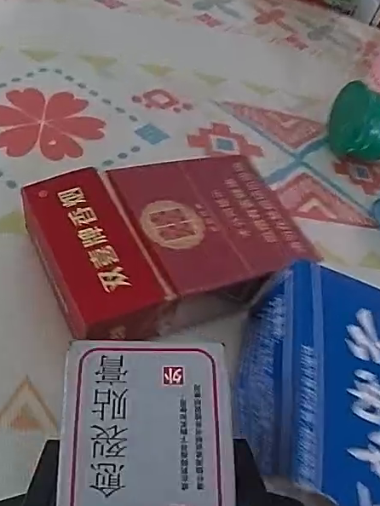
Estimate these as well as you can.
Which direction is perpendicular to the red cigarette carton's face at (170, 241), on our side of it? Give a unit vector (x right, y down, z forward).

x=0.33, y=-0.62, z=-0.71

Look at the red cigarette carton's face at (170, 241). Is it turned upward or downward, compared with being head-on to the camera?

up

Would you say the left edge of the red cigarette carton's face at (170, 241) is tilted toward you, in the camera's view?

yes

